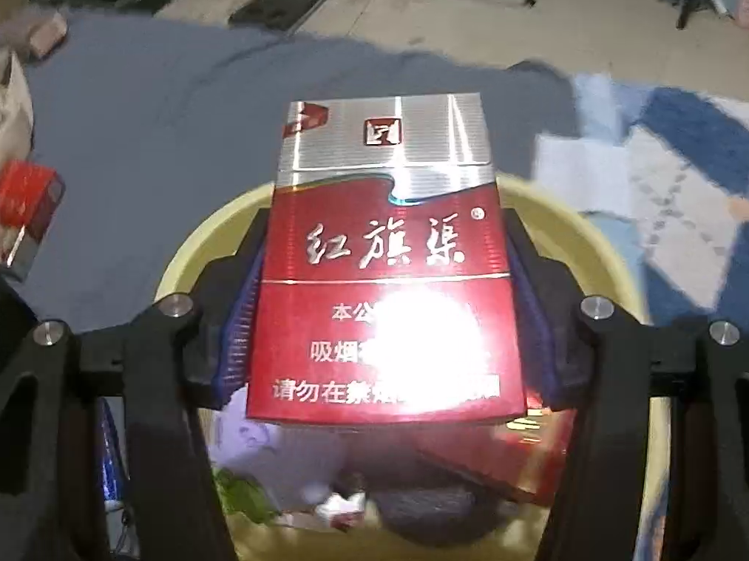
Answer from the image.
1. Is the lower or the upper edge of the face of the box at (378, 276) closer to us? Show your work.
Normal (right, down, forward): (-0.05, -0.39, -0.92)
Result: lower
